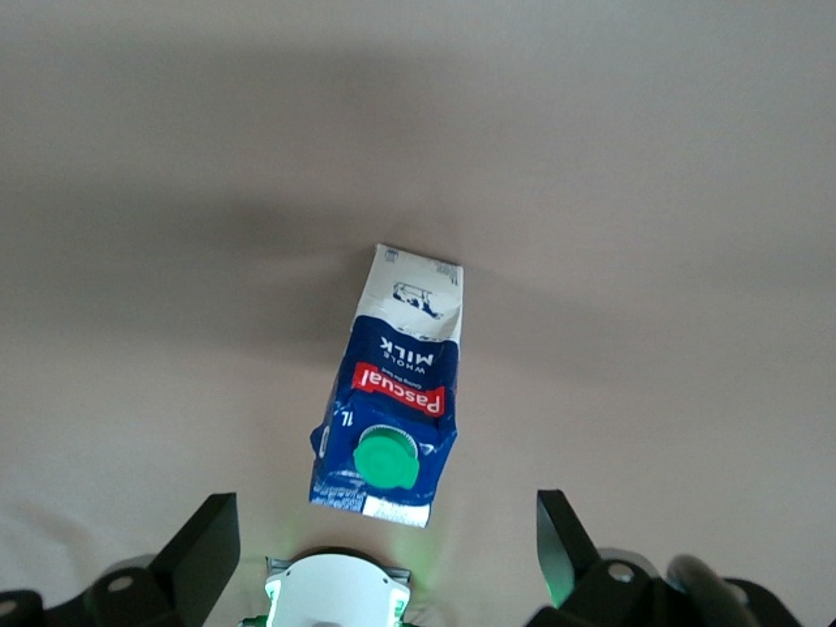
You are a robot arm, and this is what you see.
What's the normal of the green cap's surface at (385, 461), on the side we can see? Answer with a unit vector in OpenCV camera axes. (-0.17, 0.21, -0.96)
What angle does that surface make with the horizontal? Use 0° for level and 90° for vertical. 20°
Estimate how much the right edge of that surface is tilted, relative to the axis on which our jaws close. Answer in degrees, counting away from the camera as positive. -10
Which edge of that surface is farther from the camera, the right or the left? left
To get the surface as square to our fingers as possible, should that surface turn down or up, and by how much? turn it up by 6°
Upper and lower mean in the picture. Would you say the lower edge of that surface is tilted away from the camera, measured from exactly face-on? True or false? true
